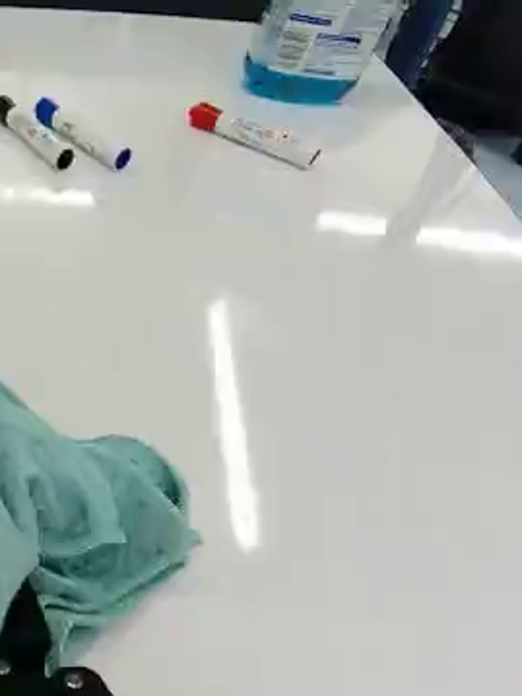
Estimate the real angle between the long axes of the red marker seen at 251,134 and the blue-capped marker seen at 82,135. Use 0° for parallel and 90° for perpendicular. 16 degrees
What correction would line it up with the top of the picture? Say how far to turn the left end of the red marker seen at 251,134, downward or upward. Turn it down by 20 degrees
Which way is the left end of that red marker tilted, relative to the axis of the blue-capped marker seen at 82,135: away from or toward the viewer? Toward
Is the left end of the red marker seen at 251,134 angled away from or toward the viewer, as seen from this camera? Away
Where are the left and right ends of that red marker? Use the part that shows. 188,111 and 315,158
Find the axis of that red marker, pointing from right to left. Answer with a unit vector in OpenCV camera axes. x=-0.83, y=-0.56, z=0.07
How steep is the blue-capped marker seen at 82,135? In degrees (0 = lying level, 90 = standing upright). 1 degree
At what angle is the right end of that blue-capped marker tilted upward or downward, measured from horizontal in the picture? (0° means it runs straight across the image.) Down by 36 degrees
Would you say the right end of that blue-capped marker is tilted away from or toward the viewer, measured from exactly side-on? Toward
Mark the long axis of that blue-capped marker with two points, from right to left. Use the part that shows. 125,166 and 37,103
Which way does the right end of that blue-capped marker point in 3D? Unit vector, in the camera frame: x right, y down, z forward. x=0.68, y=0.68, z=-0.27
